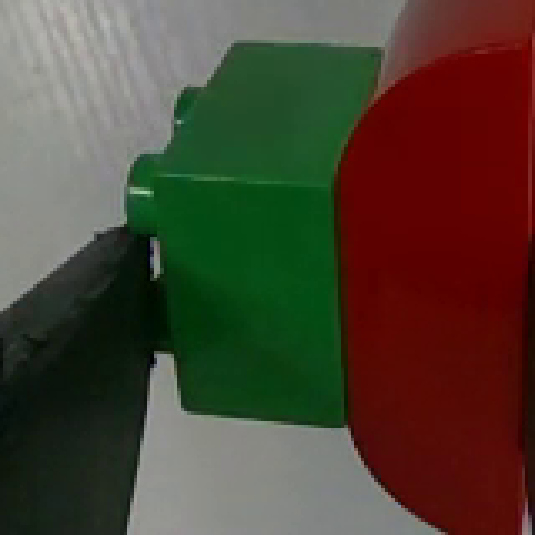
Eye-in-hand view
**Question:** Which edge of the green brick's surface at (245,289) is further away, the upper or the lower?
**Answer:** Lower.

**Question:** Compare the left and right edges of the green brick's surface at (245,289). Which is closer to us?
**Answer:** Right.

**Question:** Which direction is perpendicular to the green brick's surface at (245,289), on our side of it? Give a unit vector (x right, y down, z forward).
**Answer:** x=-0.25, y=0.56, z=-0.79

